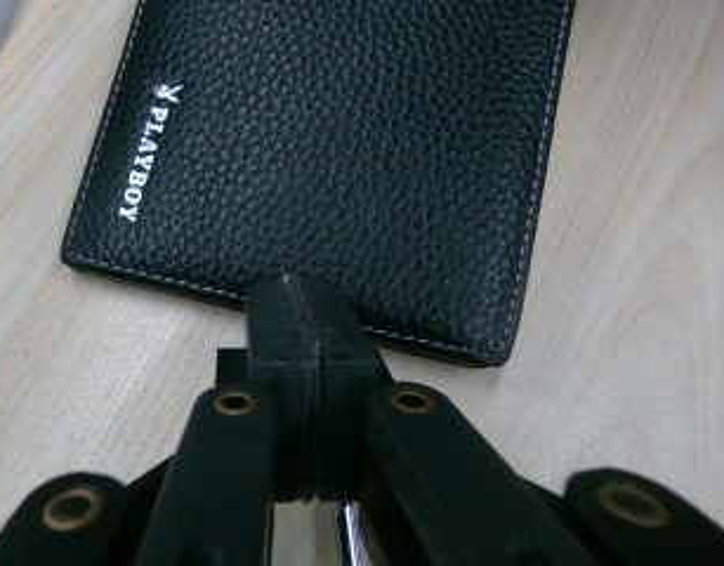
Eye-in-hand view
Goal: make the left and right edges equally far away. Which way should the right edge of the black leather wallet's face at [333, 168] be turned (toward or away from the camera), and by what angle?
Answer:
Turn it 7 degrees toward the camera.
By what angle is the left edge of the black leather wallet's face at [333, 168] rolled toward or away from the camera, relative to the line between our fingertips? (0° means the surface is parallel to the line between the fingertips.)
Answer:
2 degrees away.
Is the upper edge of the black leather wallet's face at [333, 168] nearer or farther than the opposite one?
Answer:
Farther.
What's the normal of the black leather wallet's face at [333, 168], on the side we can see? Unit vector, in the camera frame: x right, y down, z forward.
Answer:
[0.17, -0.20, -0.96]
